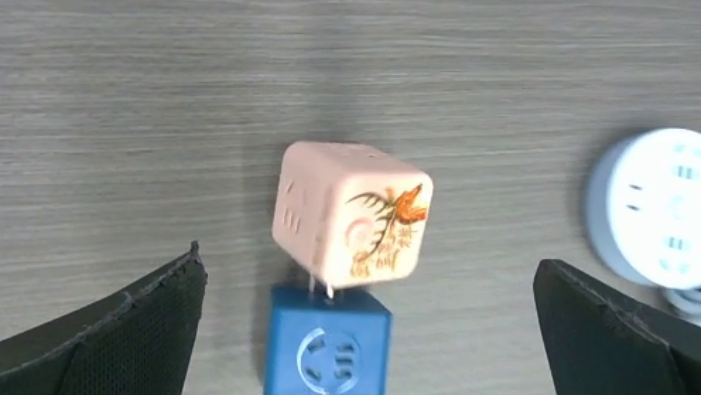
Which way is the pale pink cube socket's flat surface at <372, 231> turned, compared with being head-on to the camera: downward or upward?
Downward
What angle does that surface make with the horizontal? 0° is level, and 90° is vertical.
18 degrees
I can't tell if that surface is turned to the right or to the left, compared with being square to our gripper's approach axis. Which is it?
To the right
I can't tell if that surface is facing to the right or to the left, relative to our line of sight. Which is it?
To the right
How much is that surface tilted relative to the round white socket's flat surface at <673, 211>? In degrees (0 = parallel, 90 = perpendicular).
22 degrees
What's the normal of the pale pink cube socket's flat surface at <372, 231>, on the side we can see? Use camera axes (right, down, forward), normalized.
(0.34, 0.25, -0.91)
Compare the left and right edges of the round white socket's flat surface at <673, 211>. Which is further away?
The right edge
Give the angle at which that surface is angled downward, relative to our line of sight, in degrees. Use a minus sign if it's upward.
-3
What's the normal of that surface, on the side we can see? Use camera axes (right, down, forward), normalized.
(0.13, -0.07, -0.99)
